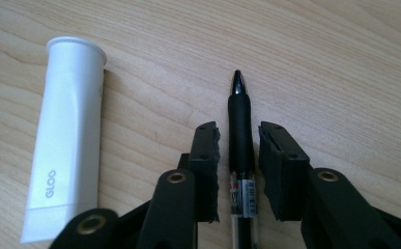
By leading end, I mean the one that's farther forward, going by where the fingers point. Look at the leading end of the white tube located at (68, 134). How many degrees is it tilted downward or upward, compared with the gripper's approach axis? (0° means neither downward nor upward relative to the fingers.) 53 degrees up
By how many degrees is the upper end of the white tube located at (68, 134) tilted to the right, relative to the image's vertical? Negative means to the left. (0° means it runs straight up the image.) 7
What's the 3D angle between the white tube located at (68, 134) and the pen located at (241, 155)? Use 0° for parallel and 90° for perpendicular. 5 degrees
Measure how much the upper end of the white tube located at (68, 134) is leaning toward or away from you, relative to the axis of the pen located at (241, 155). 1 degree away
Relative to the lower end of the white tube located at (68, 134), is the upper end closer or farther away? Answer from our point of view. farther away
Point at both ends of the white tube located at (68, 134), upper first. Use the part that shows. (80, 38) and (55, 238)
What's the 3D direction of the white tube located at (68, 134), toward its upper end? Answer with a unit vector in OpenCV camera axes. x=-0.07, y=-0.94, z=0.33
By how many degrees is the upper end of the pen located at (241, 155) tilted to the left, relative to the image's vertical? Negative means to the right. 3
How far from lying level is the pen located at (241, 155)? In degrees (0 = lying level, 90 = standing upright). 0 degrees
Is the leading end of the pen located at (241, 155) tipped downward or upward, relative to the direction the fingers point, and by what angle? 52 degrees up
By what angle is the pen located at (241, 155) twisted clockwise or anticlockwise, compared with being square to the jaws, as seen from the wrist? 1 degree anticlockwise
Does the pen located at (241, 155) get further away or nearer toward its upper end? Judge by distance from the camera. further away
